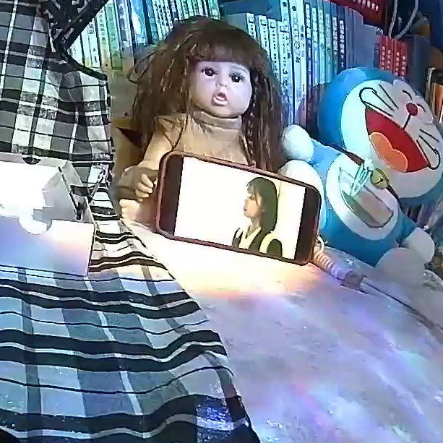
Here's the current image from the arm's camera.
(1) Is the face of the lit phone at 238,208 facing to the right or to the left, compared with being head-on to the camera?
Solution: Right
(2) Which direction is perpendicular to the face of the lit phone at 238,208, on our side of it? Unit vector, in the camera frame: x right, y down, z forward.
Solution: x=0.35, y=0.11, z=-0.93
